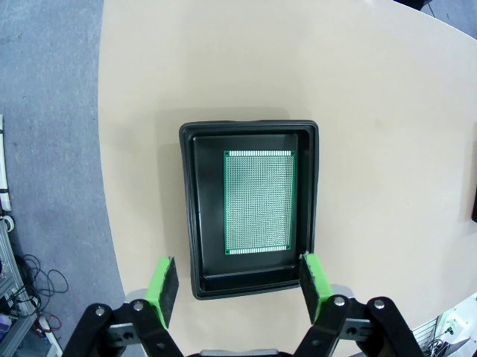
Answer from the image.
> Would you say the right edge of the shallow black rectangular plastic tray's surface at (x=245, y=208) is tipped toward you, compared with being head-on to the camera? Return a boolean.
False
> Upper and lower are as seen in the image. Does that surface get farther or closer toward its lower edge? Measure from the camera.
Farther
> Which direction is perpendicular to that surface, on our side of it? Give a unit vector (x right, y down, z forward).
x=0.15, y=0.19, z=-0.97
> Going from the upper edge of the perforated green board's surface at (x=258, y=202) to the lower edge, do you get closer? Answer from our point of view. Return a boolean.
False
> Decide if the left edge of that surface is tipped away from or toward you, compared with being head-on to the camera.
Toward me
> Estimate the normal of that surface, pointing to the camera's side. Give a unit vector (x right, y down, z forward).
x=0.15, y=0.19, z=-0.97
